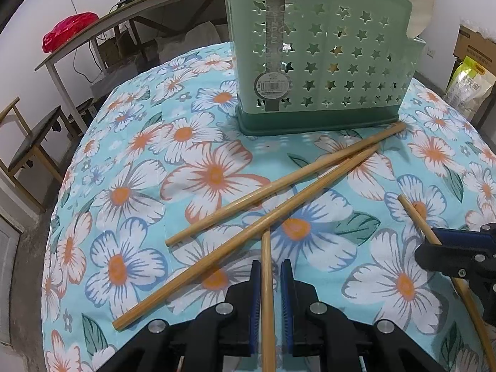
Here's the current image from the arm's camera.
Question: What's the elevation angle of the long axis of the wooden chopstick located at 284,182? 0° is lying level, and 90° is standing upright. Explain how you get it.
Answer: Ends: right 405,125; left 166,244
Axis, left to right (right, down, forward): x=0.87, y=-0.43, z=0.22
Up: x=-0.10, y=-0.61, z=-0.79
Result: 0°

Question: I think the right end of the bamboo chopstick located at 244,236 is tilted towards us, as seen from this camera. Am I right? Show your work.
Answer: Ends: right 377,144; left 113,326
Axis, left to right (right, down, forward): x=0.82, y=-0.50, z=0.29
Result: Nope

